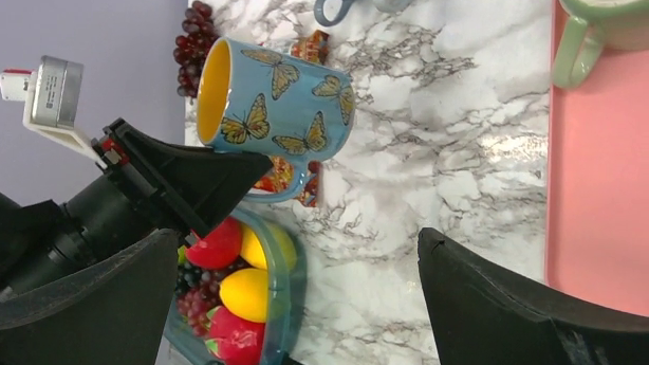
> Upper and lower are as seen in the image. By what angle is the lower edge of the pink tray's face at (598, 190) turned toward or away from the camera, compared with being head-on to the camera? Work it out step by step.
Normal (right, down, forward): [-0.66, 0.01, -0.75]
Result: 1° away
